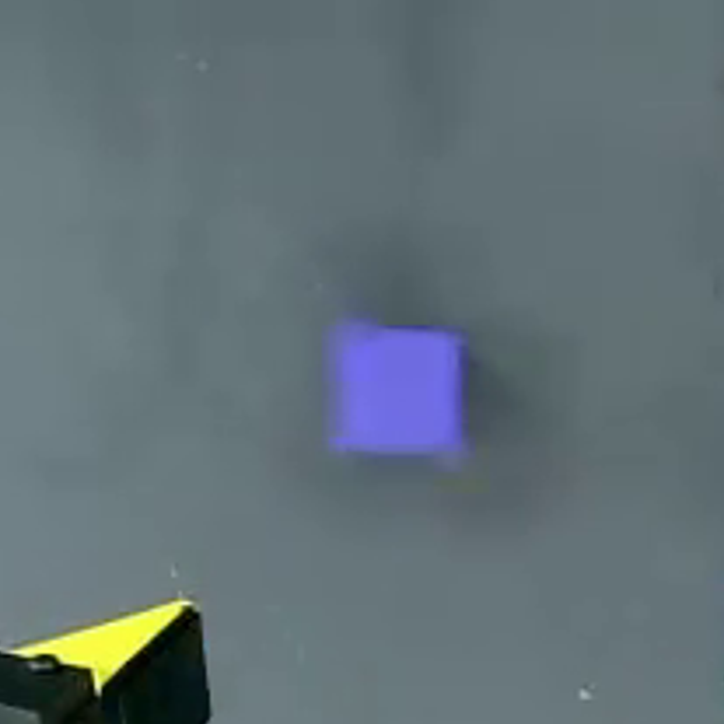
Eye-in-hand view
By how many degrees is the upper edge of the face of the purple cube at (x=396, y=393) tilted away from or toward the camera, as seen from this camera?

0°.

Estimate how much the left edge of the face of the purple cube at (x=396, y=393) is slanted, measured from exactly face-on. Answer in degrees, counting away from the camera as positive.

0

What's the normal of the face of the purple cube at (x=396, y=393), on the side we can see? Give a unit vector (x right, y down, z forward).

(-0.04, -0.04, -1.00)

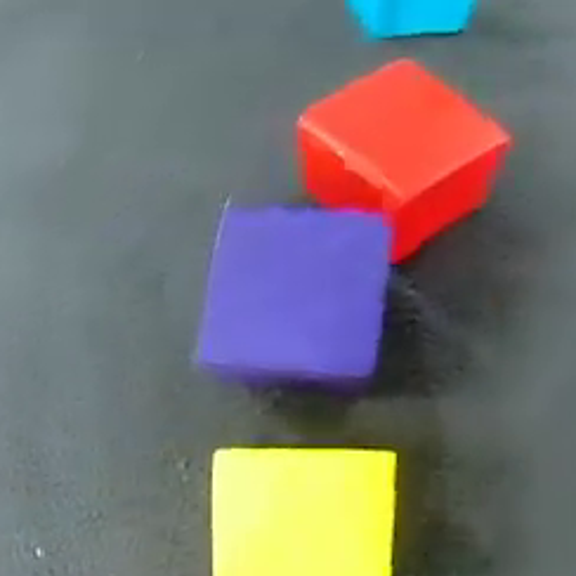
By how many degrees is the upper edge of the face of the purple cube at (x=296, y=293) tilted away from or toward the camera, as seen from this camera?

Away by 18°.

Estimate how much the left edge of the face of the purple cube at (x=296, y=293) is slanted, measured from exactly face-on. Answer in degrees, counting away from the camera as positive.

6

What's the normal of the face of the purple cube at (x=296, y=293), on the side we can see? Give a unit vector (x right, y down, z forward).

(-0.12, -0.32, -0.94)

